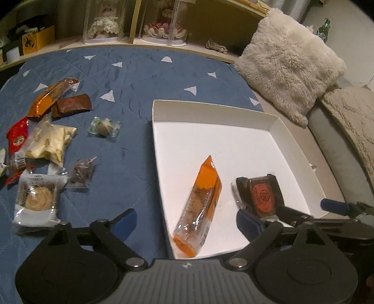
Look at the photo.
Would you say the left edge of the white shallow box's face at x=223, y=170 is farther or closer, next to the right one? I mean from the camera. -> closer
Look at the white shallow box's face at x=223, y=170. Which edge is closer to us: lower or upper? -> lower
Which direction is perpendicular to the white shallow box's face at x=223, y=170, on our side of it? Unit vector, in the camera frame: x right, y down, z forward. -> x=0.24, y=-0.64, z=-0.73
